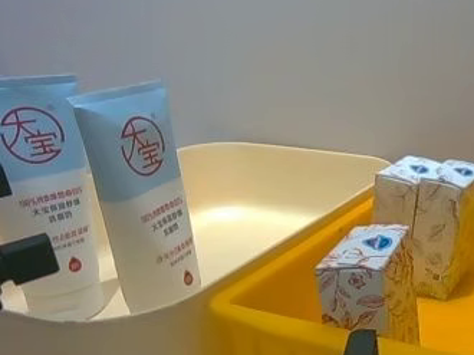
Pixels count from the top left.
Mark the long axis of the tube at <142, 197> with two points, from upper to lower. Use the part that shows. <111, 86> and <171, 302>
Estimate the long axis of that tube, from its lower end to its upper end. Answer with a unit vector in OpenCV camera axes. (-0.18, -0.96, -0.20)
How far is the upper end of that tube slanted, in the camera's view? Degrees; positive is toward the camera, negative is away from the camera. 12
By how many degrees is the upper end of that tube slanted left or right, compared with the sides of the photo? left by 16 deg
